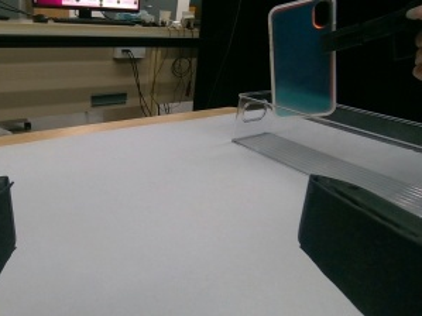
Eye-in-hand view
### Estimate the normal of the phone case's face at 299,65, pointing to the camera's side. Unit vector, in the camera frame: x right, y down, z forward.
(-0.15, 0.28, -0.95)

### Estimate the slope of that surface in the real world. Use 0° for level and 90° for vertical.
84°

